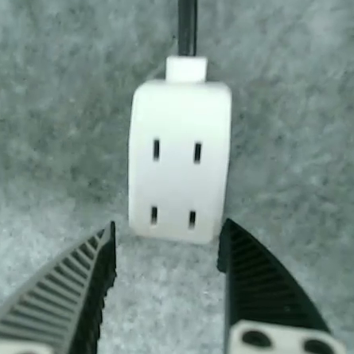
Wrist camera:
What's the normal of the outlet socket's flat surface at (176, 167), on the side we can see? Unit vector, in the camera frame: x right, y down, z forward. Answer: [-0.13, 0.30, -0.95]
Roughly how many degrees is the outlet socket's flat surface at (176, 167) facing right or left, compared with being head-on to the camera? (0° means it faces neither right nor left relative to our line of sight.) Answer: left by 8°
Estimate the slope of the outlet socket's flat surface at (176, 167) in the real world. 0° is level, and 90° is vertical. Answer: 2°
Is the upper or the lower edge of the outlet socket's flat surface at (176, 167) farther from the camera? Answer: lower
